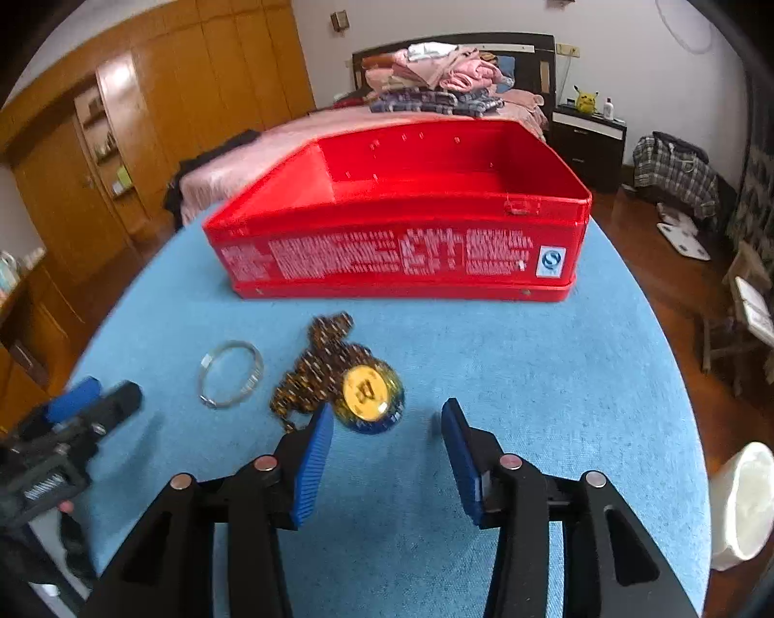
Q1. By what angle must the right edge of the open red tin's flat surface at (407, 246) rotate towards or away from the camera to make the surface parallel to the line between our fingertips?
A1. turn it 11° away from the camera

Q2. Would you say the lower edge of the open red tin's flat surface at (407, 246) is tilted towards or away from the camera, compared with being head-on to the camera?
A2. away from the camera

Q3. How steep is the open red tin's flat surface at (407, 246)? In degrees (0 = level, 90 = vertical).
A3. 89°

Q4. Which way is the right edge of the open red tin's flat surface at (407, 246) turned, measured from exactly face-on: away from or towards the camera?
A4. towards the camera

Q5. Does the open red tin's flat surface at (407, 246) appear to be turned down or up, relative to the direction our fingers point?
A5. down

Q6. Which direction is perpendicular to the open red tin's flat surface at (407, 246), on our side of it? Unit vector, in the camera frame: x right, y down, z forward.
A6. x=-0.19, y=0.70, z=-0.69

